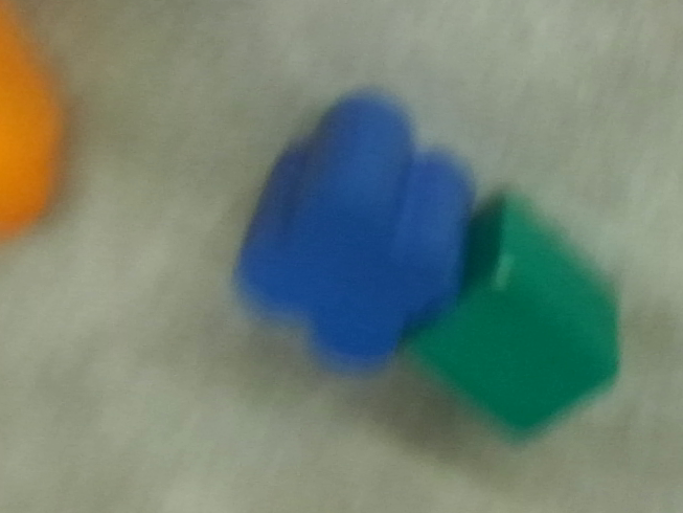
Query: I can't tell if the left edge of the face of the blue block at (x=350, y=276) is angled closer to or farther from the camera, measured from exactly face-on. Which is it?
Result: farther
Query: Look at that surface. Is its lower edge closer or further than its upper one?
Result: further
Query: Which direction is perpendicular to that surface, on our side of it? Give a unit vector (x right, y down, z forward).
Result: x=-0.14, y=0.56, z=-0.82
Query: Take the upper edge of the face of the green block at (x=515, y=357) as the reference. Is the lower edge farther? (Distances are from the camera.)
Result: yes
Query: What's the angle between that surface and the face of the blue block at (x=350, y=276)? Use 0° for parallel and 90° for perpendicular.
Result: 6 degrees
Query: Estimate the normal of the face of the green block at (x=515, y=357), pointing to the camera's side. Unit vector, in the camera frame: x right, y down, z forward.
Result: x=-0.15, y=0.63, z=-0.76
